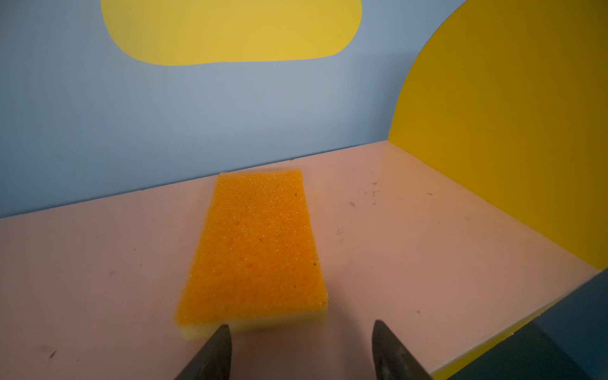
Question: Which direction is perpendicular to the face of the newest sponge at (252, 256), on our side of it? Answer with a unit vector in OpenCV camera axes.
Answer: (0.02, -0.82, -0.57)

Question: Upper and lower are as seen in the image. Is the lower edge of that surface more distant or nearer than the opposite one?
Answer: nearer

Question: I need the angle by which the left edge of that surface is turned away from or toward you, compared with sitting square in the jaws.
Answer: 0 degrees

